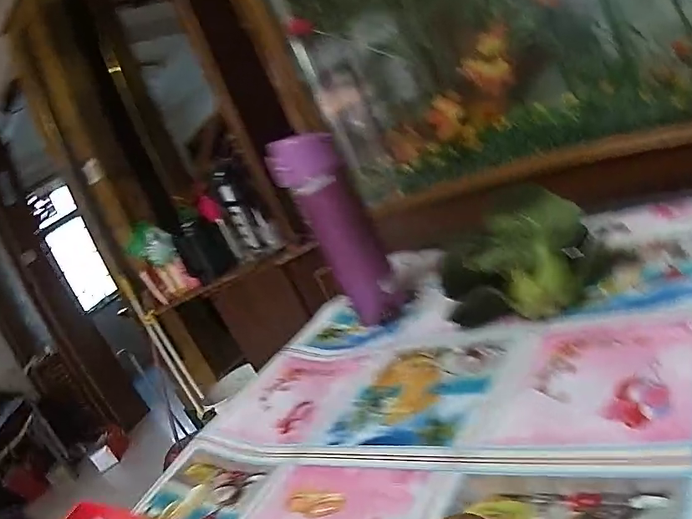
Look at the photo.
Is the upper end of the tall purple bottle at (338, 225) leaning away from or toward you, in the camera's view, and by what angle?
toward by 7°
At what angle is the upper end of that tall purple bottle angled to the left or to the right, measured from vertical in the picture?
left by 28°
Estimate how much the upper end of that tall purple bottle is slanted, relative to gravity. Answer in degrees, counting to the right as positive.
-2
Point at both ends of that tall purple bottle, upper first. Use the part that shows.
(289, 132) and (387, 317)
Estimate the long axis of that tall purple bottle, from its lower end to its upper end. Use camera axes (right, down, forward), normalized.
x=-0.47, y=-0.87, z=-0.18
